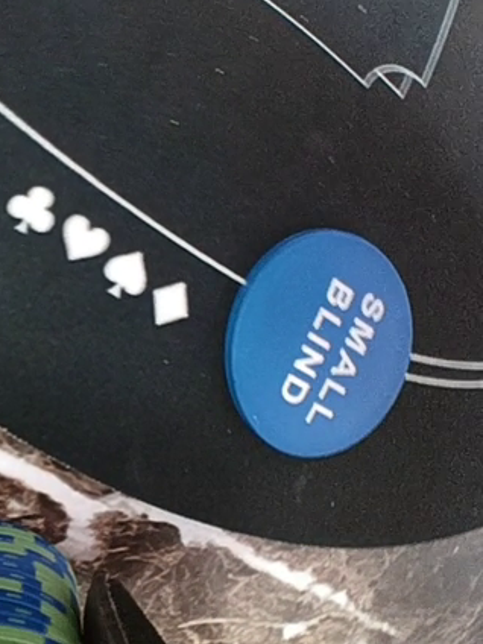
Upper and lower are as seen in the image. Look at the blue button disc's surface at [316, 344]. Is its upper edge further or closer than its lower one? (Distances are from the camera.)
Closer
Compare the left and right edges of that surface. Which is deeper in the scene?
Right
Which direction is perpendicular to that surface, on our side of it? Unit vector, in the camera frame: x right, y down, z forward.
x=0.39, y=0.14, z=-0.91
